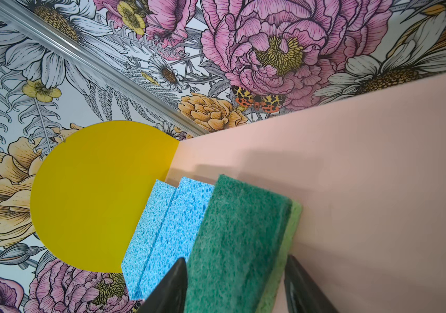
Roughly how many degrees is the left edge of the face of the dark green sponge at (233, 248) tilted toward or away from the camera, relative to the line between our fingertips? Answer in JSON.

{"direction": "away", "degrees": 43}

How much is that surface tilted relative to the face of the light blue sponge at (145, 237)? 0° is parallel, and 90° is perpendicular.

1 degree

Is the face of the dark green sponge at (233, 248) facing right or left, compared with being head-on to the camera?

left

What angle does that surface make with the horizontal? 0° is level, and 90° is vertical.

1 degree

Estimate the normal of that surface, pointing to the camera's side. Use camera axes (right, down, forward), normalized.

[-0.72, -0.40, -0.56]

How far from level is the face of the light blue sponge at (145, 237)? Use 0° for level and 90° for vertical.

1 degree

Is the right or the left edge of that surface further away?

left

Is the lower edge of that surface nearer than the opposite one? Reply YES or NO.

YES

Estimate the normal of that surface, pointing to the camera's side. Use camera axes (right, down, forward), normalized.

[-0.73, -0.40, -0.55]

